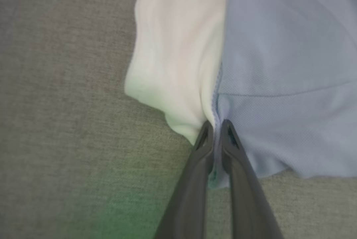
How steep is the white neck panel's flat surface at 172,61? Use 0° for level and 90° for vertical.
4°

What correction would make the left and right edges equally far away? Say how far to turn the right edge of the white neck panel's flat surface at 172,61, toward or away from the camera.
Turn it 2° away from the camera

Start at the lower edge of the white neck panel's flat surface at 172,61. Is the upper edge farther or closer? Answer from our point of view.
Farther

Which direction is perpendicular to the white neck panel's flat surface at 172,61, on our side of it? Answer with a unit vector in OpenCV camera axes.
(-0.01, -0.11, -0.99)

